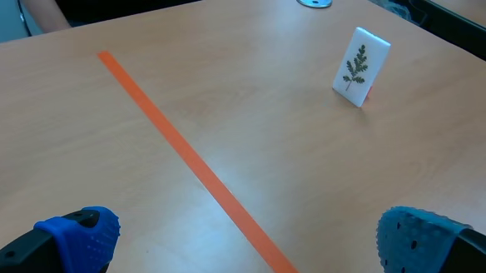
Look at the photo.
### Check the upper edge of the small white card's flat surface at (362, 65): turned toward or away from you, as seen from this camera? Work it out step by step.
Normal (right, down, forward): x=-0.75, y=0.35, z=-0.56
Result: Toward

